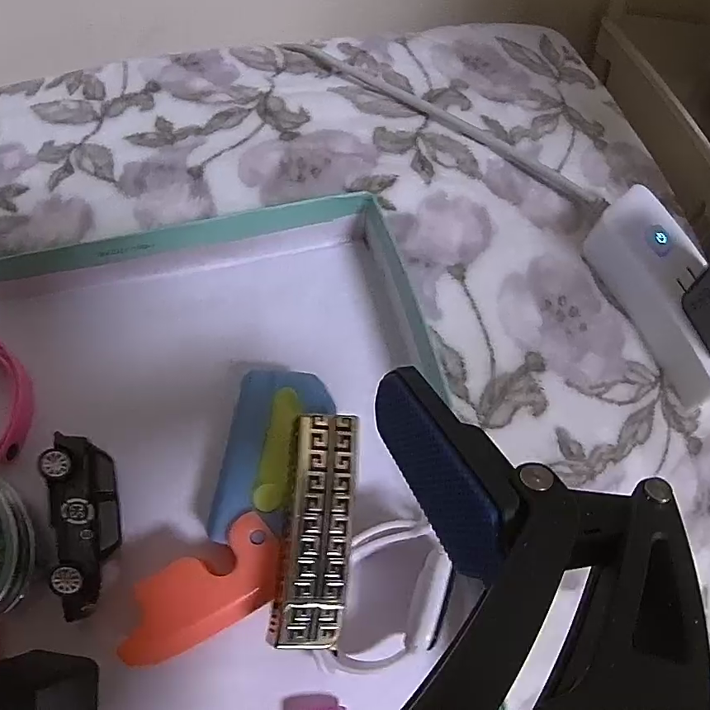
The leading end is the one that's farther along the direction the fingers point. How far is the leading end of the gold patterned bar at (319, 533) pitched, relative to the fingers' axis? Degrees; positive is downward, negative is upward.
-36
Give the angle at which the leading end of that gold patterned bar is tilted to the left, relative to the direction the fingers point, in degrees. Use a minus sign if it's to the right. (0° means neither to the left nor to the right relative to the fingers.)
-12
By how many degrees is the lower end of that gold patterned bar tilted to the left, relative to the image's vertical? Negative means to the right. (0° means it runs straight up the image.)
5
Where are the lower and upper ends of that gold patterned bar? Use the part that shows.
(304, 651) and (327, 413)
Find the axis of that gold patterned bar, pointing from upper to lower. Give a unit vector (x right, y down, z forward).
[0.04, 0.91, -0.42]
